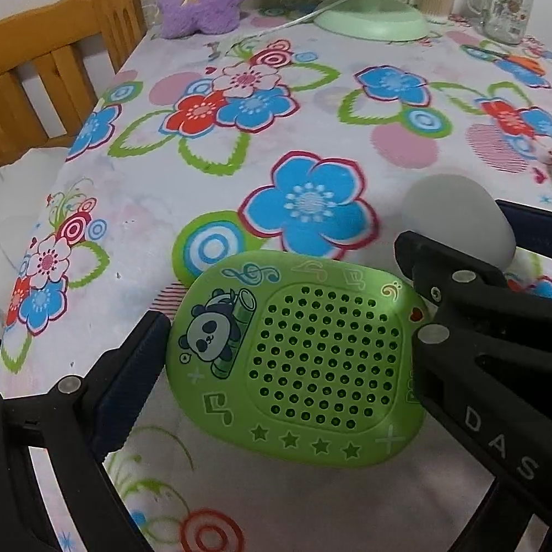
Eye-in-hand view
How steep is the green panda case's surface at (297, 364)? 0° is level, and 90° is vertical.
2 degrees

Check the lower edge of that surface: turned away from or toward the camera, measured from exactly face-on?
Toward

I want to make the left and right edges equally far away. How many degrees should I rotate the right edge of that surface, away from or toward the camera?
0 degrees

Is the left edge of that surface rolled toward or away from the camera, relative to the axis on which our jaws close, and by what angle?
Away by 1 degree

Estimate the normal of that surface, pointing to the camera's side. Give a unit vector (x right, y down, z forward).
[-0.06, -0.46, -0.89]

